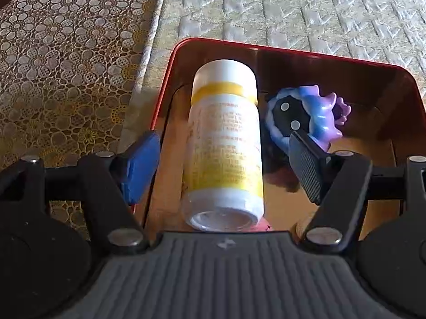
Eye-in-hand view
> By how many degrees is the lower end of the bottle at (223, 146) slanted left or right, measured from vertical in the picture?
right by 1°
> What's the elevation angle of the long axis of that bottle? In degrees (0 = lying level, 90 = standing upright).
5°
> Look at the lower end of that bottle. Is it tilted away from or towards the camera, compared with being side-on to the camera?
towards the camera
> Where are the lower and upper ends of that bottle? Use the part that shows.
(224, 231) and (221, 60)
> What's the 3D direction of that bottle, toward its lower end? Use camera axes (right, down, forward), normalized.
[0.00, 0.87, -0.50]
